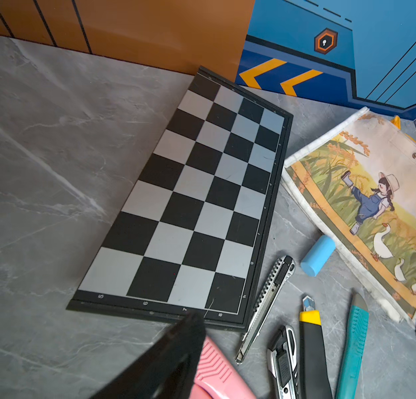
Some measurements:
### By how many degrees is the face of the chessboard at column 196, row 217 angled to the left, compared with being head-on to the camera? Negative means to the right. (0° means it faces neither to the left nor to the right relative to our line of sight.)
-4

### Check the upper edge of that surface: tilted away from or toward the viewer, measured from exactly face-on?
away from the viewer

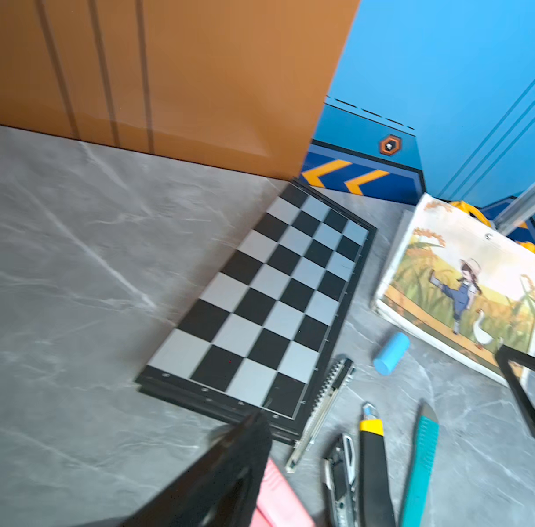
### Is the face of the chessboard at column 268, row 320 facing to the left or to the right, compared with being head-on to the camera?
to the right

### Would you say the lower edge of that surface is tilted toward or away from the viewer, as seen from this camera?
toward the viewer

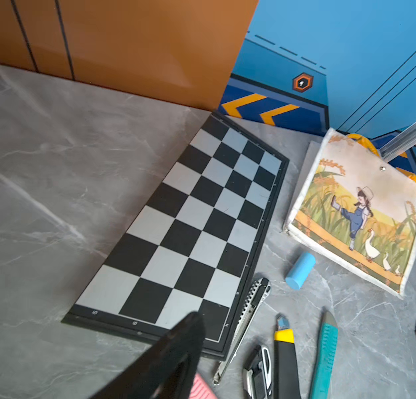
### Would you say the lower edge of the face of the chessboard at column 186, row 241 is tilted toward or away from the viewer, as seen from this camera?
toward the viewer

